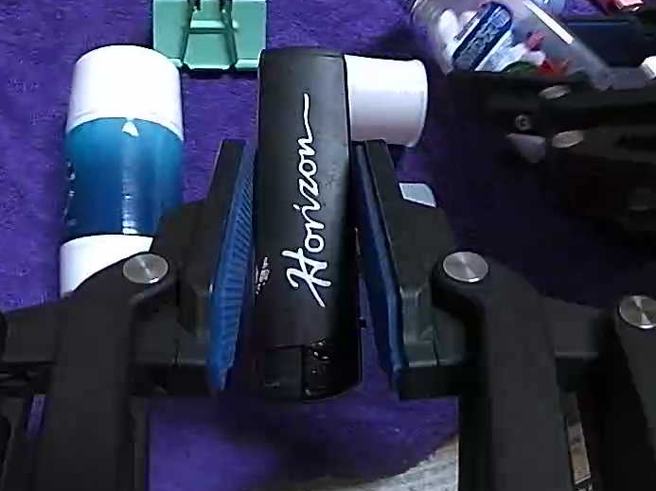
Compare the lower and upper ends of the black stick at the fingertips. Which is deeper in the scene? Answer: Upper.
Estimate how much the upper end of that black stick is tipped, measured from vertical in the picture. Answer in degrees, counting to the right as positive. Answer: 0
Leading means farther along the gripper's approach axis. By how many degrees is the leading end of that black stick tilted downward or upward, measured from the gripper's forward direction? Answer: 34° up.
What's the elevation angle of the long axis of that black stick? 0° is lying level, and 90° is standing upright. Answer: 2°.
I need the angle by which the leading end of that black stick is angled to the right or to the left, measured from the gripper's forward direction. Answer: 0°.
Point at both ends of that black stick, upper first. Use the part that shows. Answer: (304, 46) and (304, 401)
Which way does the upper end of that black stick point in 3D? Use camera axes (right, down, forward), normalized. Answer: [-0.02, -0.95, 0.30]
